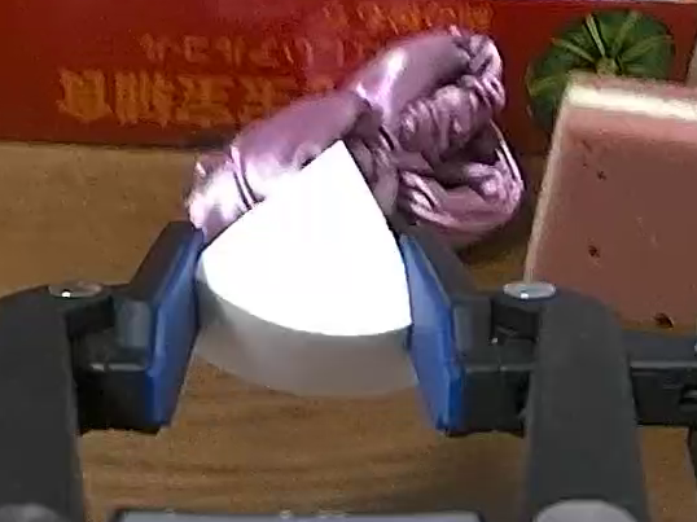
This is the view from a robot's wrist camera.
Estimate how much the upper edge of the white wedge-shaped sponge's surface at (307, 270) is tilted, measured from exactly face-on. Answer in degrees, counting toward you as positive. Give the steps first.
Normal (right, down, forward): (0.07, -0.79, -0.61)
Result: -52
